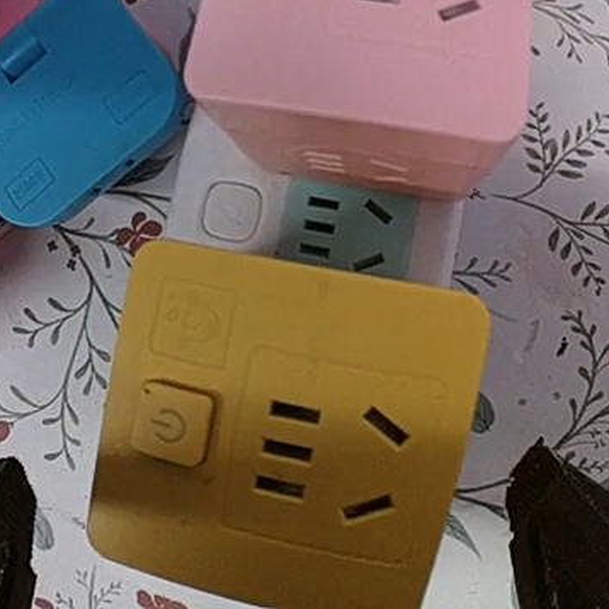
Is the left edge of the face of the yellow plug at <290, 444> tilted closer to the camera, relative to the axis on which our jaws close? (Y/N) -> N
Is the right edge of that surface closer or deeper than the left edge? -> closer
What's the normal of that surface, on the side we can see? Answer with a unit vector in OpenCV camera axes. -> [-0.13, -0.03, -0.99]
